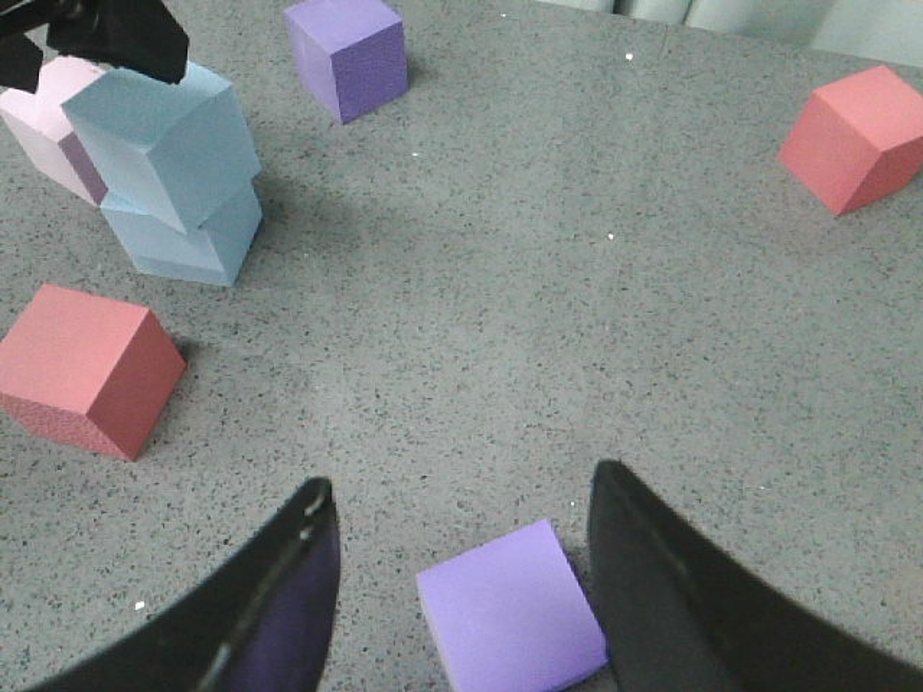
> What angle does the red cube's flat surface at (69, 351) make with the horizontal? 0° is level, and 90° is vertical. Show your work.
Normal (right, down, forward): x=0.02, y=-0.50, z=-0.86
Up: x=0.02, y=-0.51, z=-0.86
Result: 0 deg.
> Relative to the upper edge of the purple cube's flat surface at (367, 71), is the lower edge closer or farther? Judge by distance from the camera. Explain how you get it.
Normal (right, down, forward): x=0.63, y=0.67, z=-0.40
Result: Farther.
